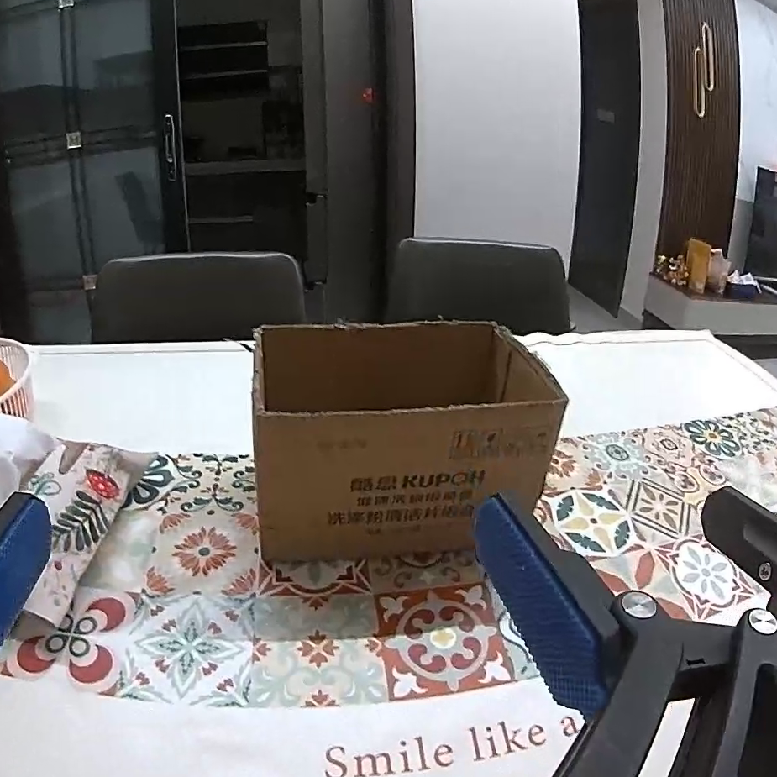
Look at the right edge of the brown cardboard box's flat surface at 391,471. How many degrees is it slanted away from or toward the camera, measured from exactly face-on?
13 deg away from the camera

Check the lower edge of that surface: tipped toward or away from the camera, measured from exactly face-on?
away from the camera

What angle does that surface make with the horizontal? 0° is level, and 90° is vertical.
89 deg

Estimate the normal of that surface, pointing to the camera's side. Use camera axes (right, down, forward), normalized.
[0.18, 0.51, -0.84]

